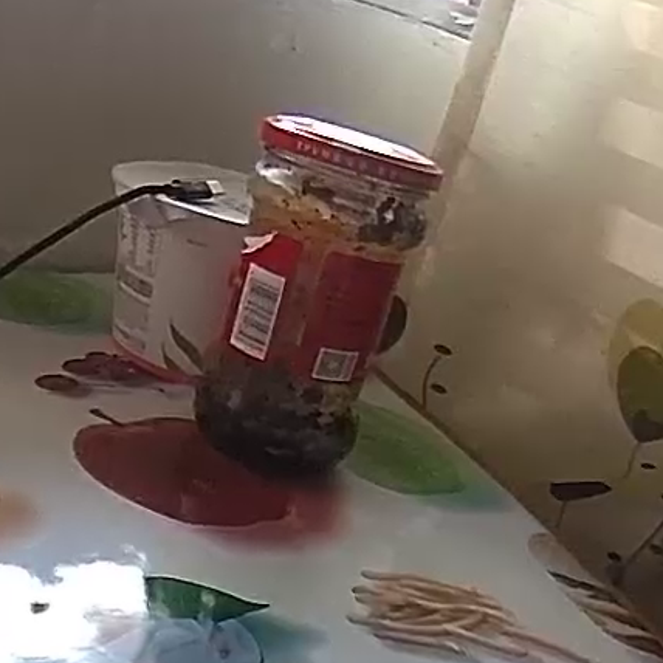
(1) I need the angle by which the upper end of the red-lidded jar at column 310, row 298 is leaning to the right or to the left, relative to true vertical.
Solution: To the left by 3 deg.
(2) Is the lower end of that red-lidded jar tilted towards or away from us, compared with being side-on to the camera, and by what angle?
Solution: Away from us by 16 deg.
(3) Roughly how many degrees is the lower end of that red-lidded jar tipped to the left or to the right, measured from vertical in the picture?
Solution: To the left by 14 deg.
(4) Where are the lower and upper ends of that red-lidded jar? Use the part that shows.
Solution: column 267, row 471 and column 351, row 128
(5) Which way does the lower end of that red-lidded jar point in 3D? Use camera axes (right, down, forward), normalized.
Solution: x=-0.25, y=0.92, z=0.29
